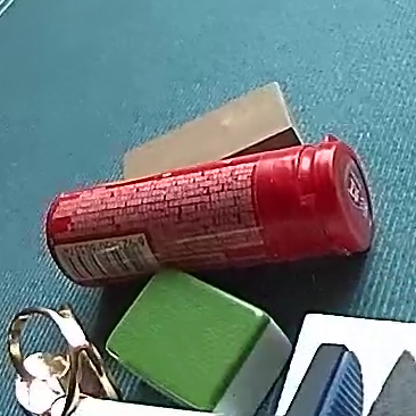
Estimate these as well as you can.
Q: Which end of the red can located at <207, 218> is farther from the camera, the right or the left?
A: Left
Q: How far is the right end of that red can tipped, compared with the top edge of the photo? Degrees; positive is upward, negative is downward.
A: 8
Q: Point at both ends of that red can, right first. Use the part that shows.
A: <370, 195> and <46, 241>
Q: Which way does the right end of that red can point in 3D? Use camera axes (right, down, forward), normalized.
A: x=0.89, y=-0.13, z=-0.44
